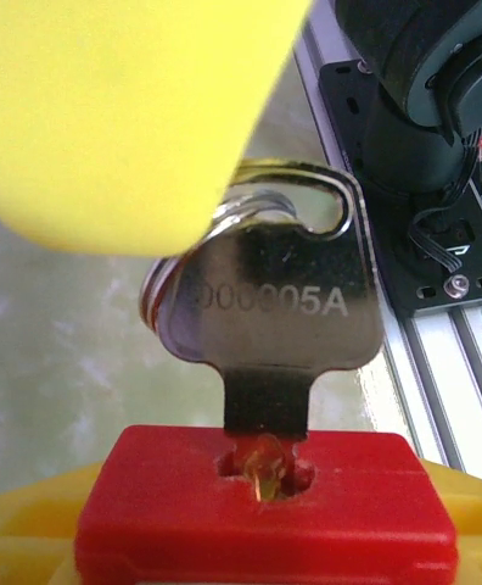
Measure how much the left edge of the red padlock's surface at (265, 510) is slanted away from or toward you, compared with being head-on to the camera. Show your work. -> Normal (right, down, forward): (0.01, -0.97, -0.24)
Result: 2° toward me
